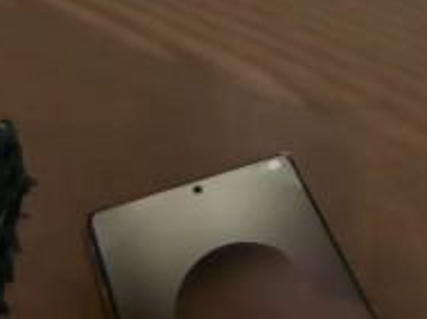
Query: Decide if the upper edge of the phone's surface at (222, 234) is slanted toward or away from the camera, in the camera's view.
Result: Away.
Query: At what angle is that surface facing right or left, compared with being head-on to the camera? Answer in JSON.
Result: {"direction": "right", "degrees": 9}
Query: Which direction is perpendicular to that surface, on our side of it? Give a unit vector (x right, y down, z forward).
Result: [0.13, -0.54, -0.83]
